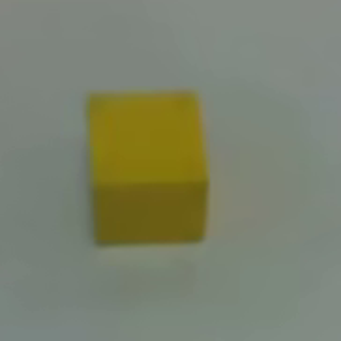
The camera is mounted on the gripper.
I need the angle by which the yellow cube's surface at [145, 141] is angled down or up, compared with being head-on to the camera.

36 degrees up

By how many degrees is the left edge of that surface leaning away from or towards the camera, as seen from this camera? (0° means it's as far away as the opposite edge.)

1 degree towards

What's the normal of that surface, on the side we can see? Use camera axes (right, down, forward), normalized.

[0.04, -0.57, -0.82]

